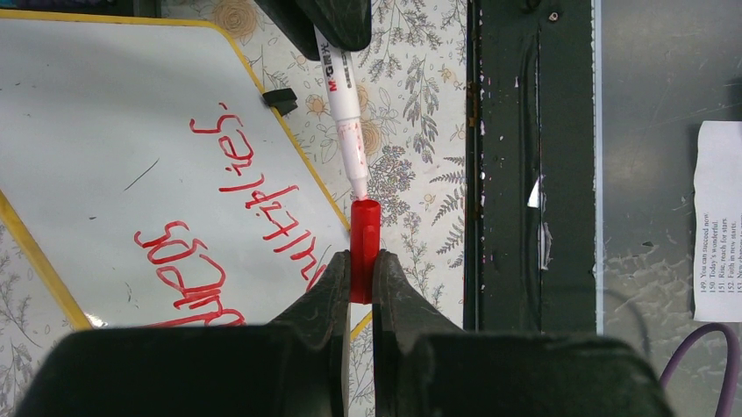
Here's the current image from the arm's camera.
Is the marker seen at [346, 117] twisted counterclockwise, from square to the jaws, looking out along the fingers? yes
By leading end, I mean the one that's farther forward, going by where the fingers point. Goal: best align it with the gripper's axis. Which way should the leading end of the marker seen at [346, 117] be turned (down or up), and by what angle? turn it down by 59°
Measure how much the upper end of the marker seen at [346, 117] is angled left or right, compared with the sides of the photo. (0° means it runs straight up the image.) left by 11°
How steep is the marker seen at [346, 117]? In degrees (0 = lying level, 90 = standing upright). 18°
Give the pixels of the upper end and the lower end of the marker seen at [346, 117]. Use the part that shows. [327, 25] and [362, 199]
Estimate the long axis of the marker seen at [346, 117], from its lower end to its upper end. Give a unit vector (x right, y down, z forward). [-0.18, -0.93, -0.30]
